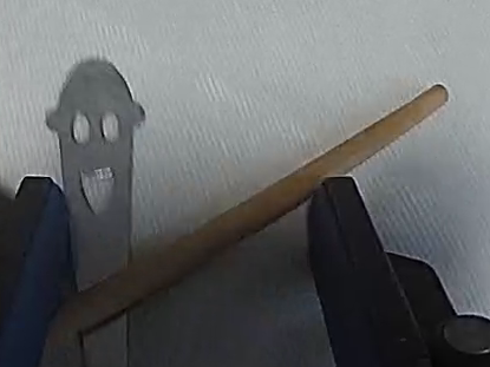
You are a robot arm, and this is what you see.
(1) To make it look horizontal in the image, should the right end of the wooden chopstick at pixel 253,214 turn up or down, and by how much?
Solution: Turn it down by 31 deg
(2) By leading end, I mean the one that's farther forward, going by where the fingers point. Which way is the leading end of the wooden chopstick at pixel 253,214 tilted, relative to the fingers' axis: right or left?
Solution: Right
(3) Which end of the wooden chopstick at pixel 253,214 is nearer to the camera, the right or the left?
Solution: Left
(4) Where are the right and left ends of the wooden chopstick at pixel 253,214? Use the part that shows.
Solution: 446,88 and 53,327
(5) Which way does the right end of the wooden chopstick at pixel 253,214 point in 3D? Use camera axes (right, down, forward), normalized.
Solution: [0.83, -0.50, 0.23]
